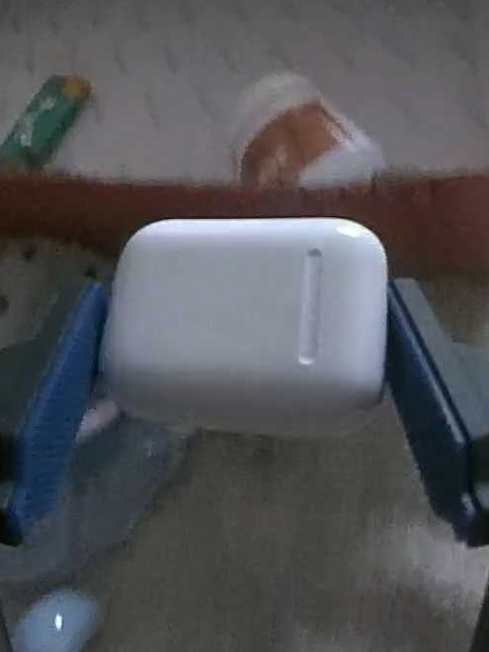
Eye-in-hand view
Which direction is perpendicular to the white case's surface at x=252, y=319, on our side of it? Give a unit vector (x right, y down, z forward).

x=-0.17, y=-0.28, z=-0.94

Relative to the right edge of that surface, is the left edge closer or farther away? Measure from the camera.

Farther away

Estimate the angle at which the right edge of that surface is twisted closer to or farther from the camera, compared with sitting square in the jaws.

Closer by 10 degrees

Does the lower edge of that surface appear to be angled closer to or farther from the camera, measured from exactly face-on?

Closer

